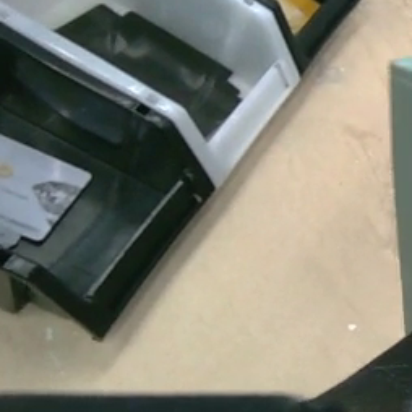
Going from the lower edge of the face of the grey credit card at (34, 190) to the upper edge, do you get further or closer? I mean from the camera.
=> further
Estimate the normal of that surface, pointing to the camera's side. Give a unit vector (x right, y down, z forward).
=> (0.13, -0.43, -0.89)
